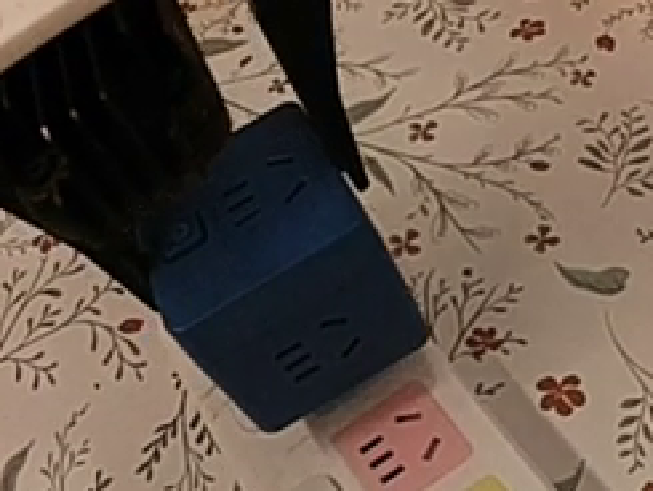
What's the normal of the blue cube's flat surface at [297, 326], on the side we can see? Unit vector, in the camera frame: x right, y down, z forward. (0.35, 0.63, -0.70)
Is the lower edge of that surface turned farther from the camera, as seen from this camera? Yes
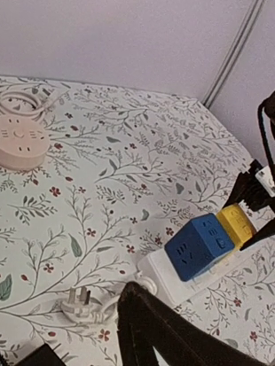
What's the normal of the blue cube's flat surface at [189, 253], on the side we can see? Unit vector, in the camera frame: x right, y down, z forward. (-0.66, 0.07, -0.75)
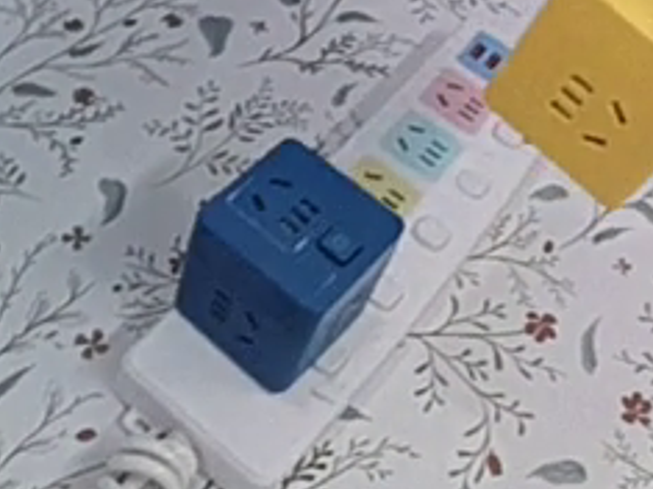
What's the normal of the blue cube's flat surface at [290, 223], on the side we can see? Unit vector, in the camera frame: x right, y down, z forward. (0.24, -0.58, -0.78)
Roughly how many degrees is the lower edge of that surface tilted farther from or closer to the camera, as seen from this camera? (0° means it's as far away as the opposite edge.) 37 degrees closer
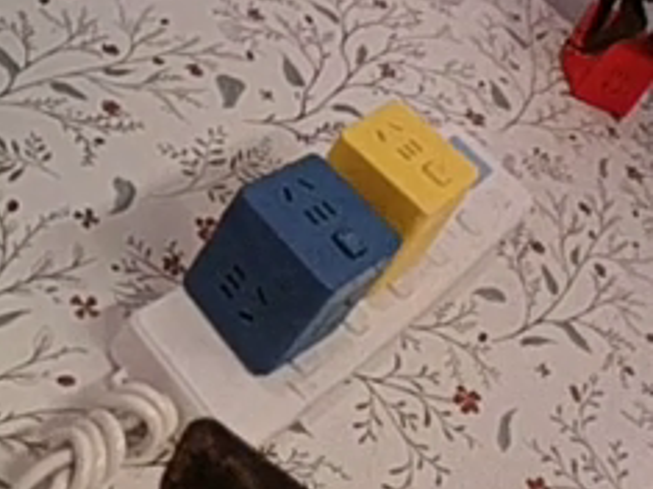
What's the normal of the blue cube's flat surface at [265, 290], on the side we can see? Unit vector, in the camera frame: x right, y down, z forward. (-0.52, 0.32, -0.80)
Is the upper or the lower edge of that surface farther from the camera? Lower
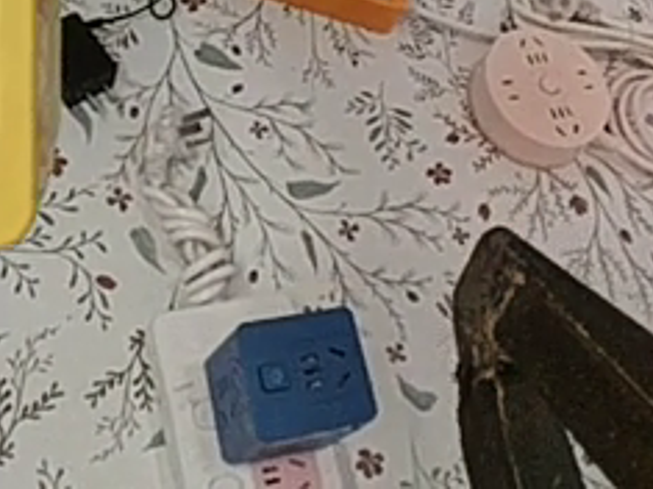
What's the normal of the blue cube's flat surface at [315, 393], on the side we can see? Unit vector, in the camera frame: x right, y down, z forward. (0.34, -0.38, -0.86)
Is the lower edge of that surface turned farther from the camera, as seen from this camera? No
